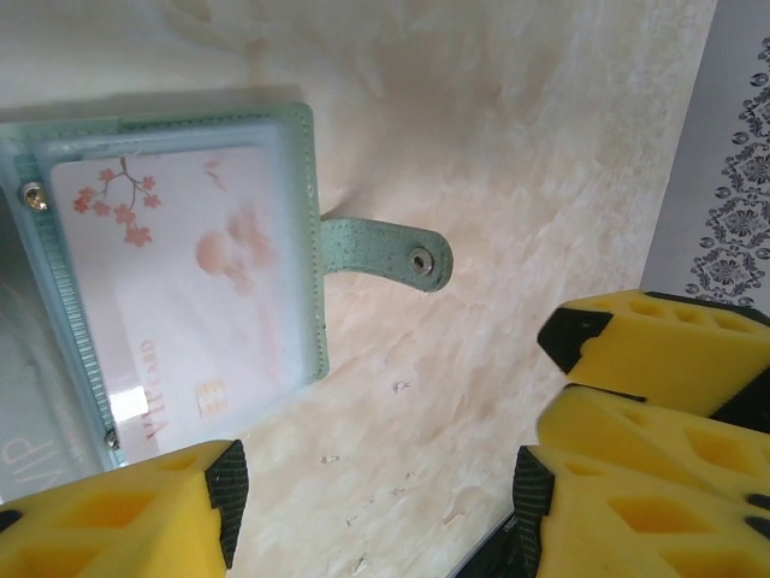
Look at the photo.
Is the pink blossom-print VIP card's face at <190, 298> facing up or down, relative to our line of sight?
down
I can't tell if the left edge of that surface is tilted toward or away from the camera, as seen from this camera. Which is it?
toward the camera
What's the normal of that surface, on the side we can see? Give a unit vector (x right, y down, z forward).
[0.75, 0.26, -0.61]
